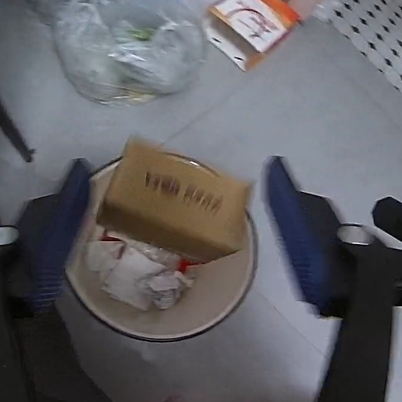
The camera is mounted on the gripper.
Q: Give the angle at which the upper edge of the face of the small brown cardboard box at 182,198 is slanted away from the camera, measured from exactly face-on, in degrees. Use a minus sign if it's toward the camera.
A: 24
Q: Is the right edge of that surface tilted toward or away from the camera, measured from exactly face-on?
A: away from the camera
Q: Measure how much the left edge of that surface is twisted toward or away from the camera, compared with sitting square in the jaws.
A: toward the camera by 13°
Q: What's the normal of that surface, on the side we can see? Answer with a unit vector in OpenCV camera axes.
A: x=0.29, y=-0.39, z=-0.87
